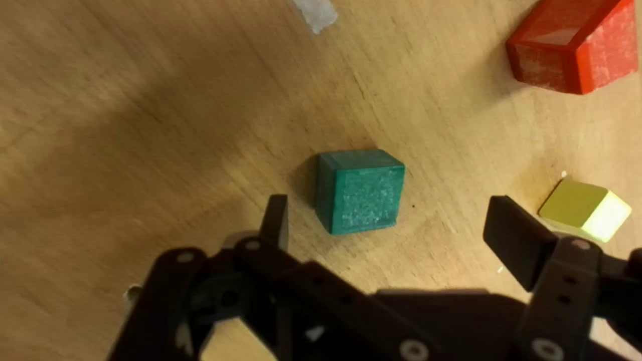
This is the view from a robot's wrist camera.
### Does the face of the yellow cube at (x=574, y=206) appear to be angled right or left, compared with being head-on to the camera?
left

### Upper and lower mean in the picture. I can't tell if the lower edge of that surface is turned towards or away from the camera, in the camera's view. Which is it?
towards the camera

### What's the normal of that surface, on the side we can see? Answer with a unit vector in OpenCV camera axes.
[-0.78, -0.46, -0.43]

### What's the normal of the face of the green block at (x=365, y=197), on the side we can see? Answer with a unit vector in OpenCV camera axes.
[0.31, 0.35, -0.89]

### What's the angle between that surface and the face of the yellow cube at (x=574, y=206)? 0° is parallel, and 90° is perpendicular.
89 degrees

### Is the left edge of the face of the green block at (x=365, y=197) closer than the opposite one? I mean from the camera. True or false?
true

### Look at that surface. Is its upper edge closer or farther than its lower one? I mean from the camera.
closer

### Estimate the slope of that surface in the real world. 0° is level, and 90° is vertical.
1 degree

